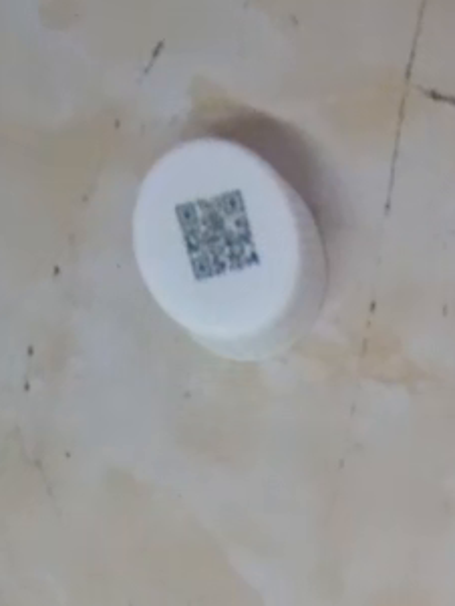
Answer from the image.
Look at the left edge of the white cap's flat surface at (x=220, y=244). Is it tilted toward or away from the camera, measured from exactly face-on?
Away.
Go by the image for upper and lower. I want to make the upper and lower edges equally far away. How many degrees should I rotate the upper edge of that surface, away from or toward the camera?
Turn it toward the camera by 17 degrees.
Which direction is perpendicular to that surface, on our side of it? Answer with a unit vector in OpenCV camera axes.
(-0.32, -0.25, -0.91)
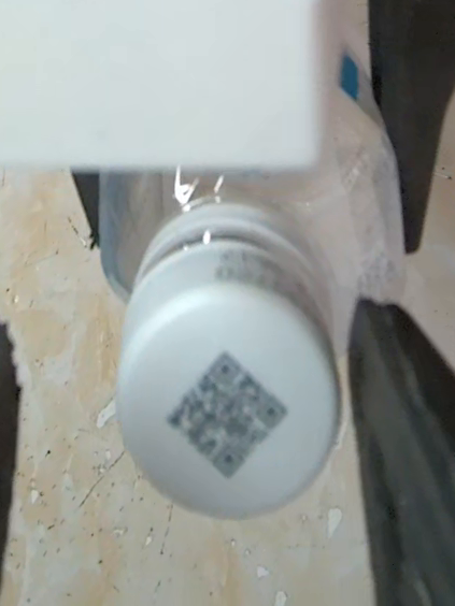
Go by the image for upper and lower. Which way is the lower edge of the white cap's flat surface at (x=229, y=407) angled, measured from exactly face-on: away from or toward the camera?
Away.
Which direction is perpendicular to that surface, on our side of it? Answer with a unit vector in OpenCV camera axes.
(-0.07, 0.53, -0.85)
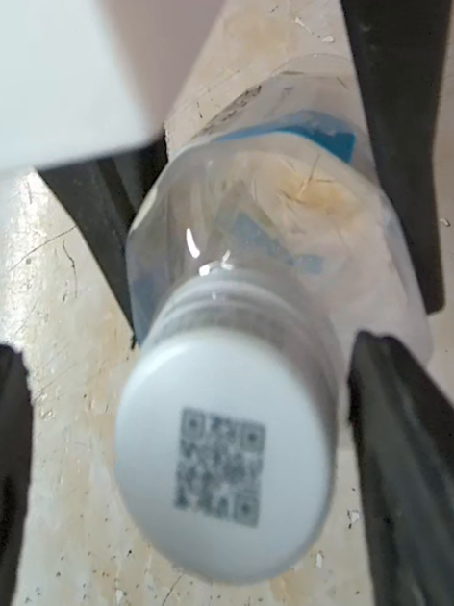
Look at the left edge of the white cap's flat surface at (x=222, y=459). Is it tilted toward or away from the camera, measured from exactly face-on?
Away.
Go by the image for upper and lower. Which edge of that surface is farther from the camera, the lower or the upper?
Lower.
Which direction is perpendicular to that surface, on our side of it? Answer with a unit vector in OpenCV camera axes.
(-0.19, 0.31, -0.93)
